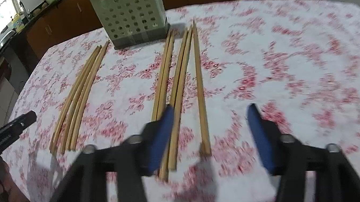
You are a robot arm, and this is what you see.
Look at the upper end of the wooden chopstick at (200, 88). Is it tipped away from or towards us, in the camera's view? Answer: Away
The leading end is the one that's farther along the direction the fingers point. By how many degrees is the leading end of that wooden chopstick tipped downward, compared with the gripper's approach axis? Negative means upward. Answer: -28
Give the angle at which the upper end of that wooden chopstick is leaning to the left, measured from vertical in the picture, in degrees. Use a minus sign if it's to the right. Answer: 5
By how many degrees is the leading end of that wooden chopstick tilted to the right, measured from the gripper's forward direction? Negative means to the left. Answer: -8
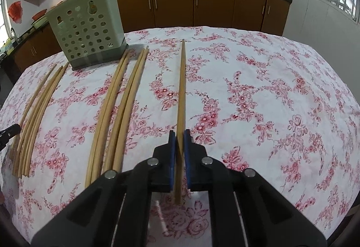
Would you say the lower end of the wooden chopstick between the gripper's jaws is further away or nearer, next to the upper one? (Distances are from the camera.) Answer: Nearer
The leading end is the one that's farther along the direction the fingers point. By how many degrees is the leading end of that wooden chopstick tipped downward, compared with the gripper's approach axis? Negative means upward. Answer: -35
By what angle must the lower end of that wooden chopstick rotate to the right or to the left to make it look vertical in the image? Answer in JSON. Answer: {"turn": "right", "degrees": 2}
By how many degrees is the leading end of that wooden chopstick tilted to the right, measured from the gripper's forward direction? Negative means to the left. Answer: 3
